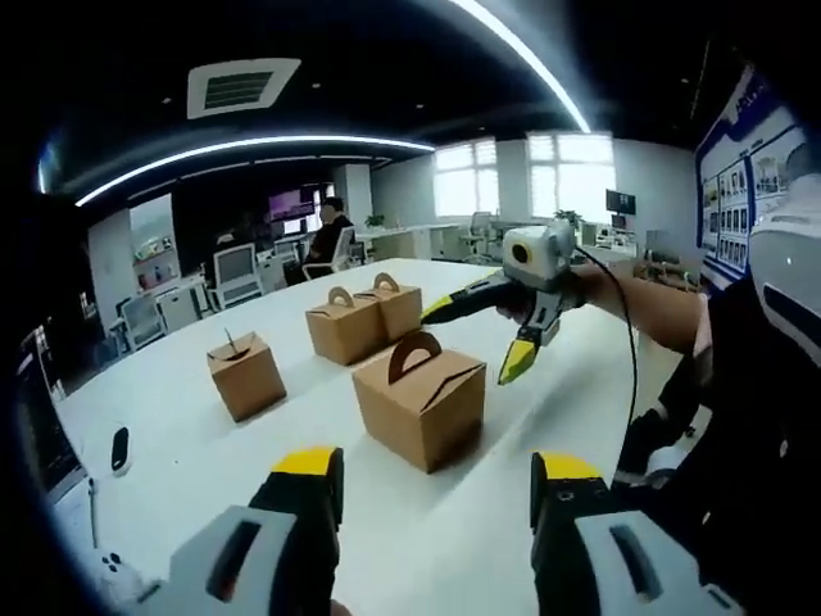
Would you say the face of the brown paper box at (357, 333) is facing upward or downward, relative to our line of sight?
Downward.
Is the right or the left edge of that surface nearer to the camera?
The left edge.
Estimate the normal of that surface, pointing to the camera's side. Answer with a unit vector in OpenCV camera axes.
[0.74, 0.14, -0.66]
